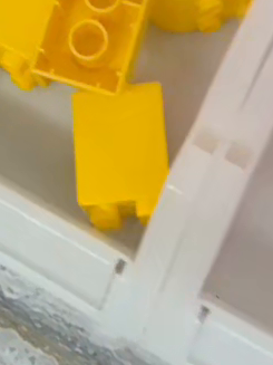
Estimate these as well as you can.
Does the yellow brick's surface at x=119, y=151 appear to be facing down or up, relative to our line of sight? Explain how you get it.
Normal (right, down, forward): [-0.04, -0.18, -0.98]
Result: up
